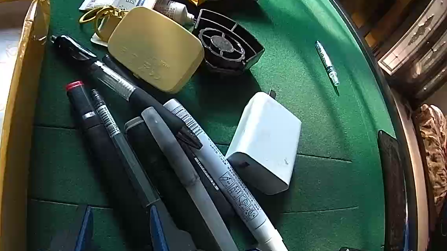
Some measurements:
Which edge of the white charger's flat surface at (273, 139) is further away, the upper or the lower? The upper edge.
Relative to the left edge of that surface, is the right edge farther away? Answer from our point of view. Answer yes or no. Yes.
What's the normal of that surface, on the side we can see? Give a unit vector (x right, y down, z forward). (0.42, -0.44, -0.79)
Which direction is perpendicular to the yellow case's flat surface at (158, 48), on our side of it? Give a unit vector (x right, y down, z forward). (0.01, 0.03, -1.00)
